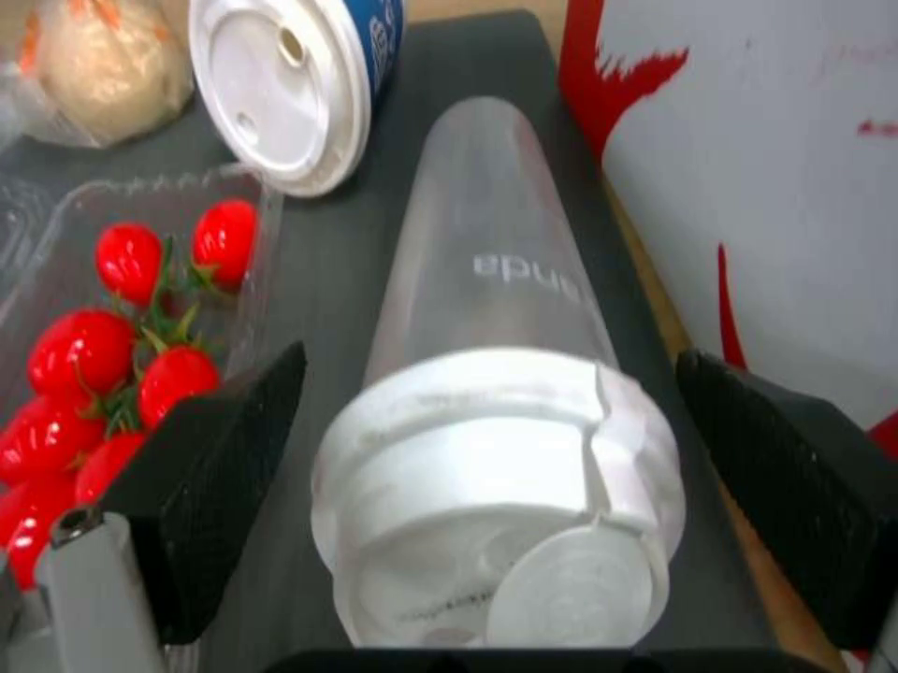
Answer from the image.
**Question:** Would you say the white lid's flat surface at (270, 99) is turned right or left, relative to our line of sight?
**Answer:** Left.

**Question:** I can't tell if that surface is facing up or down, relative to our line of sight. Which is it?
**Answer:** Down.

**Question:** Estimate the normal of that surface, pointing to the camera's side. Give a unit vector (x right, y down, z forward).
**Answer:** x=-0.21, y=0.62, z=-0.75

